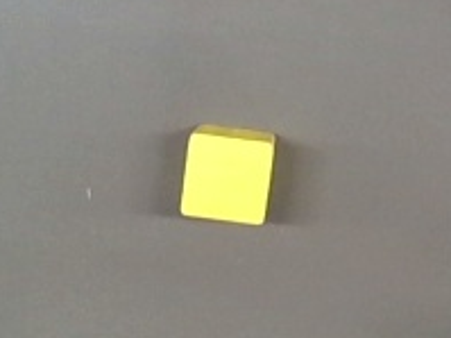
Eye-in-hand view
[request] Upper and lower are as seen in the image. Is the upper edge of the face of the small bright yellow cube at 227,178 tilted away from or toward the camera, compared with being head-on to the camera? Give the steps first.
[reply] Normal (right, down, forward): [-0.06, 0.16, -0.98]
Result: Toward the camera
